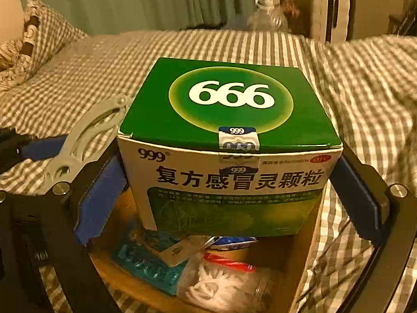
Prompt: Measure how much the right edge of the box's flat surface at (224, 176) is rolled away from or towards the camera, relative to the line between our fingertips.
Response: away from the camera by 1 degree

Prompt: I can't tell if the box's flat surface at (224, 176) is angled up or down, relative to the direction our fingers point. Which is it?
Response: down

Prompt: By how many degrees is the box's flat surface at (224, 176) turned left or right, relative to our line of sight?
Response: 0 degrees

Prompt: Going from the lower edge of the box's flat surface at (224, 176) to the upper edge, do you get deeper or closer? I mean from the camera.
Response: closer

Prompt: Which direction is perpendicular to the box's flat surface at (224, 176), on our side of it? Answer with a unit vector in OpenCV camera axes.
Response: [-0.05, 0.70, -0.71]

